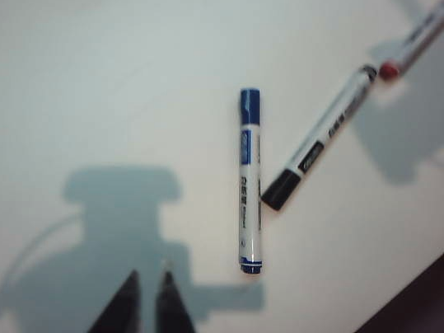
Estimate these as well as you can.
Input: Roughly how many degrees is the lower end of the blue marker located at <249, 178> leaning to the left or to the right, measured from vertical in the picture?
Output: 0 deg
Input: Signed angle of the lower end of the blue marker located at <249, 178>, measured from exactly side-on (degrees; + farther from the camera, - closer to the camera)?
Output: -8
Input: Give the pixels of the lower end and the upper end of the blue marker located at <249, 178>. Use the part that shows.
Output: <249, 273> and <250, 89>
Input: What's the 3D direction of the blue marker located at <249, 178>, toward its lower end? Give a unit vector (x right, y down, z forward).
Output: x=-0.02, y=0.99, z=-0.16
